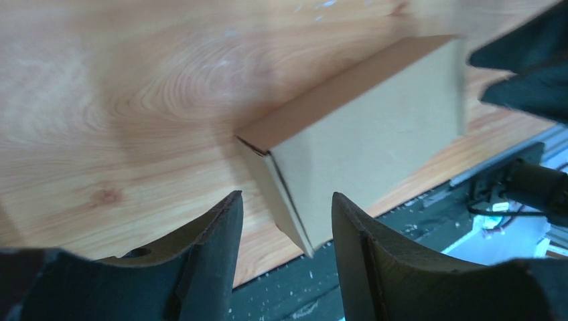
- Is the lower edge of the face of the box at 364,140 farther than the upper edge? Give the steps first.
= Normal (right, down, forward): (0.49, 0.30, -0.82)
Result: Yes
